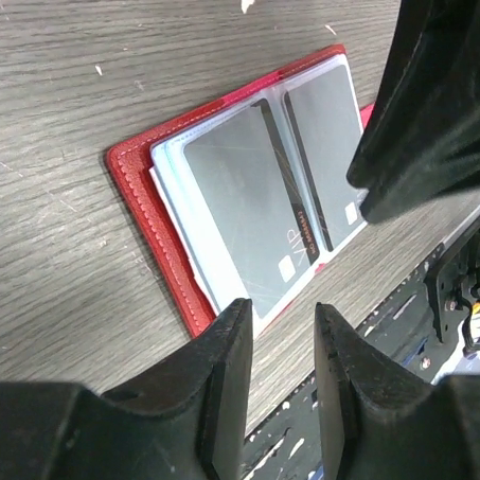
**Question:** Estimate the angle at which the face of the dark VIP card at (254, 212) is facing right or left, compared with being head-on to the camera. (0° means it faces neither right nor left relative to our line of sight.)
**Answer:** Right by 44 deg

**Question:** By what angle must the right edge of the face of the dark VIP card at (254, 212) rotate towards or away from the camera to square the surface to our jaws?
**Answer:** Turn it towards the camera by 49 deg

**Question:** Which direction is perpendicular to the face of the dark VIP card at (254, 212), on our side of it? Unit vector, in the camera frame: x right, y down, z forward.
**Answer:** x=0.68, y=0.02, z=-0.74

